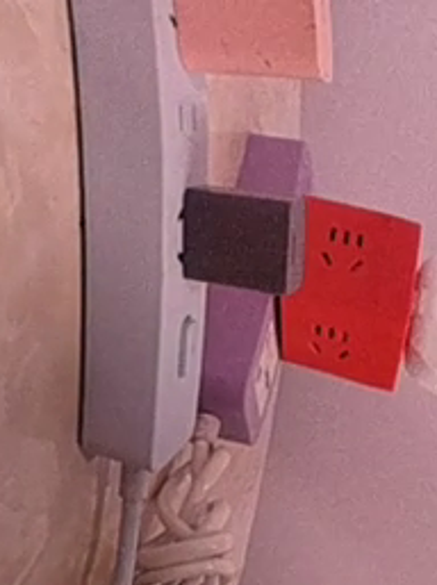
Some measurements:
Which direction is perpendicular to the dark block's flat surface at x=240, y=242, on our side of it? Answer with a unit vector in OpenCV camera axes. (-0.28, 0.04, -0.96)
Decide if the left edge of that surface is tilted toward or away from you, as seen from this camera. away
